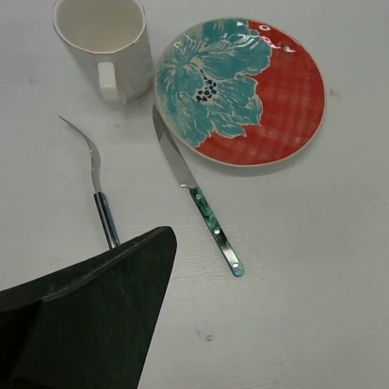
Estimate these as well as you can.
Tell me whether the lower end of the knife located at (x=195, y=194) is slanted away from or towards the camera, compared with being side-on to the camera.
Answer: Towards.
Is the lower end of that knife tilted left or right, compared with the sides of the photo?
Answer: Right.
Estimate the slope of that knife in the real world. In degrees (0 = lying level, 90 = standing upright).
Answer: 2 deg.
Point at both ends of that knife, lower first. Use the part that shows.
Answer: (x=241, y=275) and (x=147, y=107)
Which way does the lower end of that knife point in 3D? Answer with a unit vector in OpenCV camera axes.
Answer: (0.45, 0.83, -0.31)
